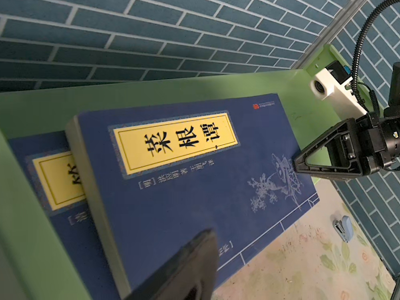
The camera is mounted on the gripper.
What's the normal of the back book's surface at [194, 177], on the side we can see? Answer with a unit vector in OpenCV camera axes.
x=0.50, y=-0.32, z=-0.80
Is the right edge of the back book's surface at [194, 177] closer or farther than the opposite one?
Farther.
